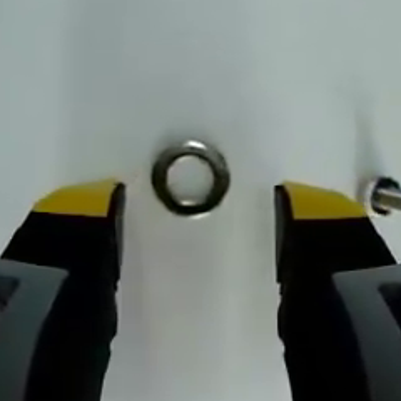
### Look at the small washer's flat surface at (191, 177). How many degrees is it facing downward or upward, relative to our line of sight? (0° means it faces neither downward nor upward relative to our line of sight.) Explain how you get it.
Normal (right, down, forward): (0.01, 0.14, -0.99)
Result: 4 degrees downward

